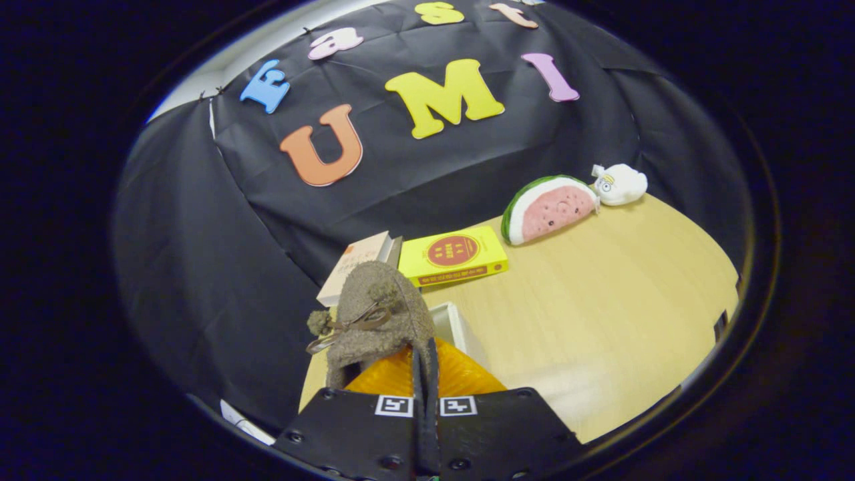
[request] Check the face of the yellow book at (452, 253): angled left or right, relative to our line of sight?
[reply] Left
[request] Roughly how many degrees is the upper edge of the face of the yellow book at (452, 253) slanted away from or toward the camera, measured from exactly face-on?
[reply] Away by 49 degrees
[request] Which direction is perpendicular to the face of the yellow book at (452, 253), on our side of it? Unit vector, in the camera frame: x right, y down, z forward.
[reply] [-0.22, -0.79, -0.58]
